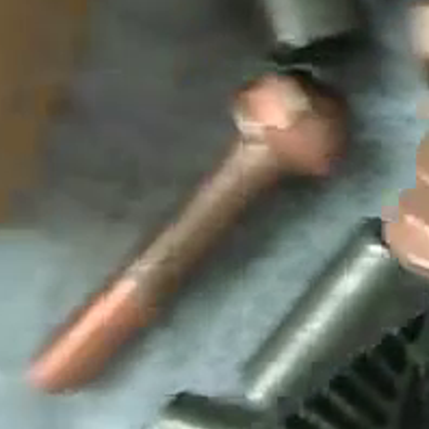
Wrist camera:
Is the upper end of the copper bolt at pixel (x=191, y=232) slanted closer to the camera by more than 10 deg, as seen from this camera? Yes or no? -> yes
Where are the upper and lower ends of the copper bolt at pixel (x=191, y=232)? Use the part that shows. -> (x=324, y=87) and (x=44, y=392)
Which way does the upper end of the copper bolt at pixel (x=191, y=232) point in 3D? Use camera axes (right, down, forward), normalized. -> x=0.57, y=-0.66, z=-0.49
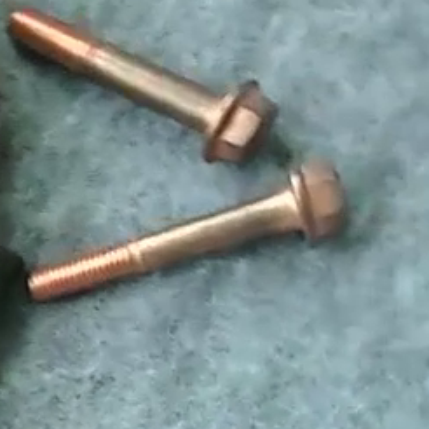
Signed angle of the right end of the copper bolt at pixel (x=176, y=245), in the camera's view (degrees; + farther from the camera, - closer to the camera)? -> -8
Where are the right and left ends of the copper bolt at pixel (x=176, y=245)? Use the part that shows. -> (x=343, y=192) and (x=29, y=291)
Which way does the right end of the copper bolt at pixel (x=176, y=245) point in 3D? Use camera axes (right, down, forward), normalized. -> x=0.95, y=-0.30, z=-0.08
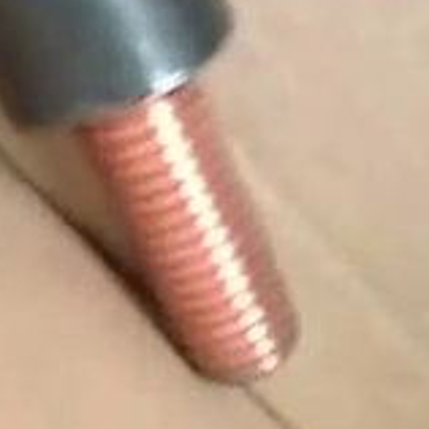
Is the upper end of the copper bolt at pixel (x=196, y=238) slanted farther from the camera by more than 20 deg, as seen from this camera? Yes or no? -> no
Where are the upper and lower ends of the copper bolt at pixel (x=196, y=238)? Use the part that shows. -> (x=135, y=99) and (x=258, y=378)
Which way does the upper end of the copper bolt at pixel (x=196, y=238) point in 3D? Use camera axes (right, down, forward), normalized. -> x=-0.35, y=-0.81, z=-0.47
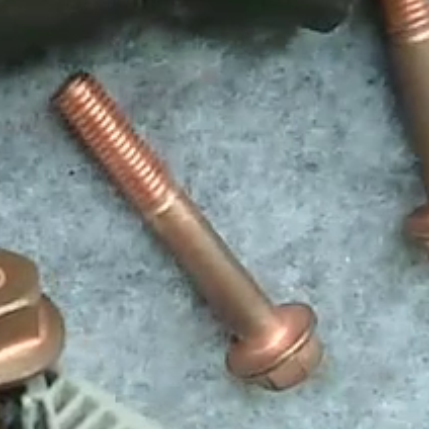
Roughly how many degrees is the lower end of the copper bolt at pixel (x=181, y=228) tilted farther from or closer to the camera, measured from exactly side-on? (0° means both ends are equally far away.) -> farther from the camera by 17 deg
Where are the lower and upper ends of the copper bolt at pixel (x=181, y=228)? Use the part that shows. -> (x=300, y=382) and (x=67, y=81)
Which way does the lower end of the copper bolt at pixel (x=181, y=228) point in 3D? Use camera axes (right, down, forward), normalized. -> x=0.57, y=0.77, z=0.30
